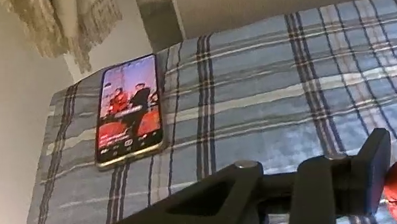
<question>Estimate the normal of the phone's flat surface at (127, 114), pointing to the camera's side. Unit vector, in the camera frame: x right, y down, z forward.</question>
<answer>x=-0.31, y=-0.74, z=-0.60</answer>
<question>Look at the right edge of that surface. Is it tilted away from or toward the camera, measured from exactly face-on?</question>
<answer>toward</answer>
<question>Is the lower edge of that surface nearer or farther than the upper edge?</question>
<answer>nearer</answer>
